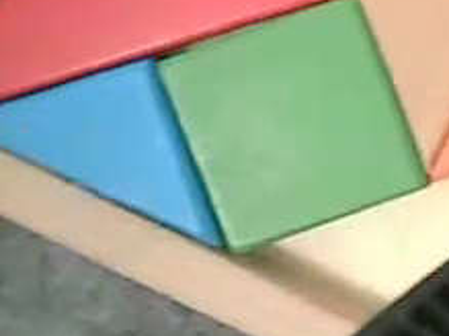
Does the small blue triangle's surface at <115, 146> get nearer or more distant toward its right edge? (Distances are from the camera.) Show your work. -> Normal (right, down, forward): (-0.41, 0.20, -0.89)
Result: nearer
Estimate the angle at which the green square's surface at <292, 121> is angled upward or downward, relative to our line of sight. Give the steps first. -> Normal (right, down, forward): (-0.39, 0.18, -0.90)
Result: down by 8°
